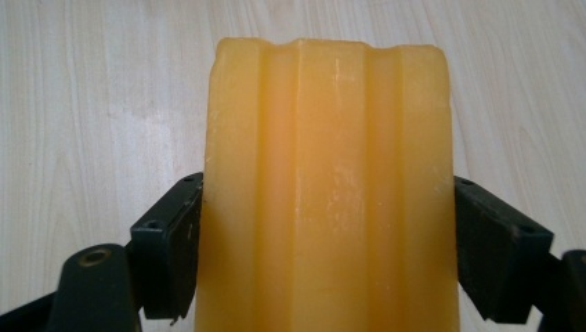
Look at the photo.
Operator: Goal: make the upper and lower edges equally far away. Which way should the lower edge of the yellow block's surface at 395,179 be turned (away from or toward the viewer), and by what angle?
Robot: Turn it 4° away from the viewer
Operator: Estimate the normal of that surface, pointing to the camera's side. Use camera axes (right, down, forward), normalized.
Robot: (-0.01, -0.11, -0.99)
